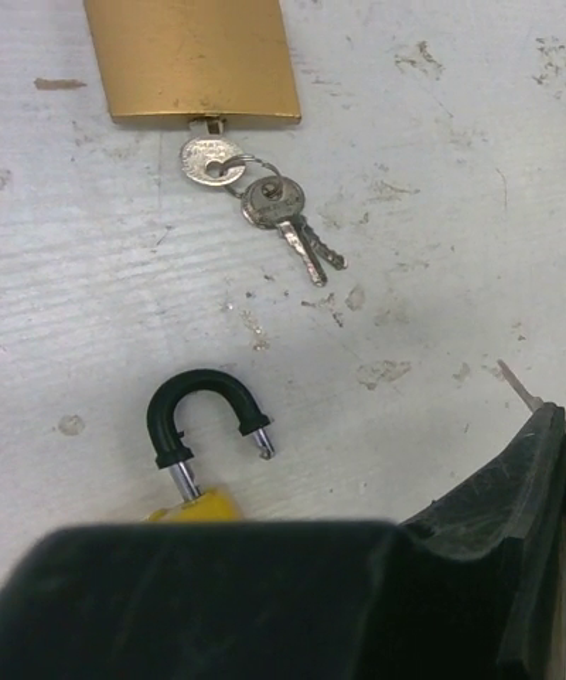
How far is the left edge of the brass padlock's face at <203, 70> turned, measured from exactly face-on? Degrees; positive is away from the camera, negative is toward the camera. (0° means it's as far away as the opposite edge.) -4
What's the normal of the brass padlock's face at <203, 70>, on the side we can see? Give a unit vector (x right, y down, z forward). [0.12, -0.01, -0.99]
